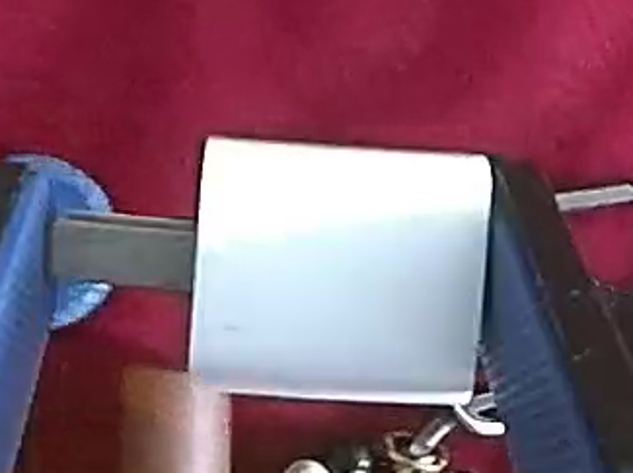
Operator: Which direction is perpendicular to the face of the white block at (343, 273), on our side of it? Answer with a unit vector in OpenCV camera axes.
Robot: (0.00, 0.15, -0.99)
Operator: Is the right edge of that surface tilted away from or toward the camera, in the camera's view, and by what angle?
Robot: 1° away
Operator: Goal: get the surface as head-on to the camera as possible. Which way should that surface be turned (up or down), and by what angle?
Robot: Turn it 10° up
